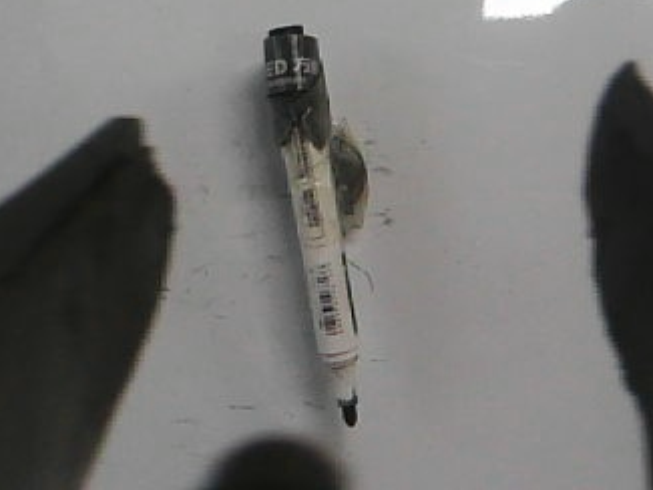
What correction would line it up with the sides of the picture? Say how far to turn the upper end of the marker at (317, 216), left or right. Turn it right by 10°.
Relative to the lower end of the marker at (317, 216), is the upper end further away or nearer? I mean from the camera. Nearer.
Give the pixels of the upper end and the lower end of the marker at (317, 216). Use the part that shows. (285, 26) and (352, 426)
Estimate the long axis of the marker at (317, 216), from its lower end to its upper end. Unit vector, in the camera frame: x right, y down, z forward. [-0.18, -0.96, -0.22]
